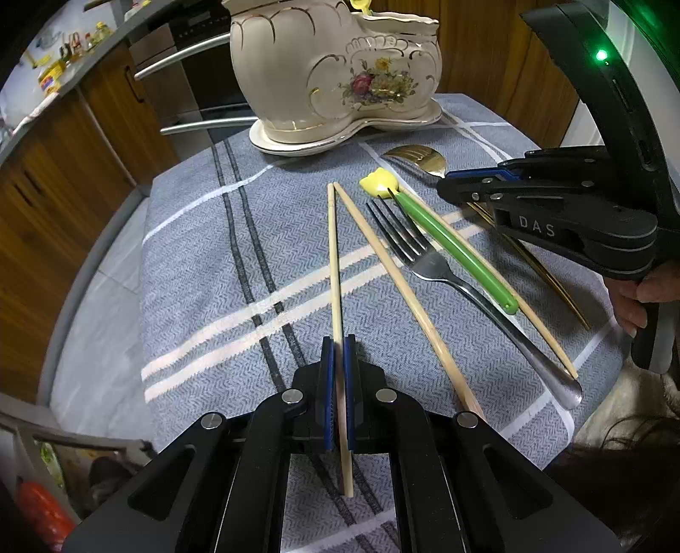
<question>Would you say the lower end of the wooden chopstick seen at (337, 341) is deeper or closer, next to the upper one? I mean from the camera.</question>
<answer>Closer.</answer>
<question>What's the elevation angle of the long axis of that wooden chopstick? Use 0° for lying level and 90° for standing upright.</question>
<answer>1 degree.</answer>
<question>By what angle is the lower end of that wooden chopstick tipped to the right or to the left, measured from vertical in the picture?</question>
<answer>To the right by 3 degrees.</answer>
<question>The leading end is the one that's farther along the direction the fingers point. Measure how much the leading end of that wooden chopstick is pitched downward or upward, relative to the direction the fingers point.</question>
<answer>Upward by 45 degrees.</answer>
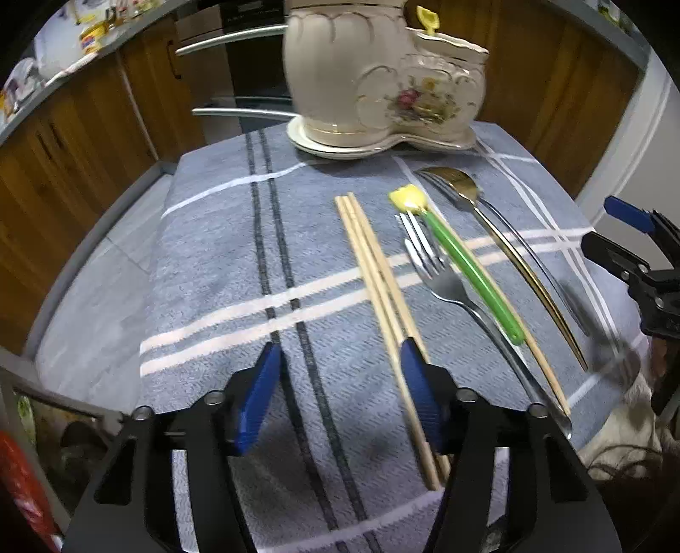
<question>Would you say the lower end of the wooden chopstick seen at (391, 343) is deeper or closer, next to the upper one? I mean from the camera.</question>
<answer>Closer.</answer>
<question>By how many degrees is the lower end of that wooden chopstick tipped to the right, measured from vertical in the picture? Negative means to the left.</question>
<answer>17</answer>
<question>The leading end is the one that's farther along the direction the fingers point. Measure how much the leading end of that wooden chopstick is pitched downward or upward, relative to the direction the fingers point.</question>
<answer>Upward by 44 degrees.</answer>
